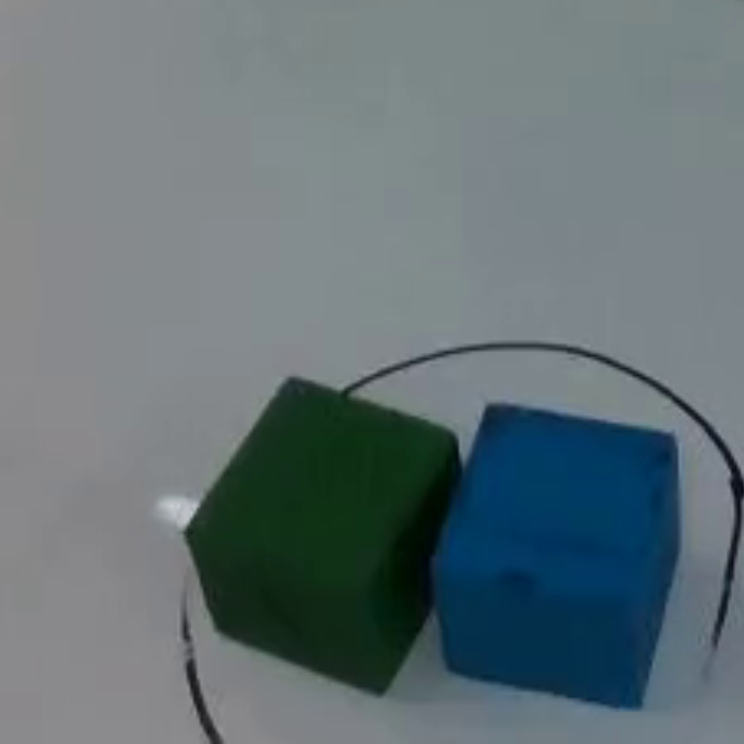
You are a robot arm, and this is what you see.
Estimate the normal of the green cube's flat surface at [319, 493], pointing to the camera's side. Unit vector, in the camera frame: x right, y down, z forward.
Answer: [-0.13, -0.60, -0.79]
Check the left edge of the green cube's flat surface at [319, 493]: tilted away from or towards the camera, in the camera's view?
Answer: Away.
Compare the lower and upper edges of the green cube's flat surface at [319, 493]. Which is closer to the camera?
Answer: Lower.
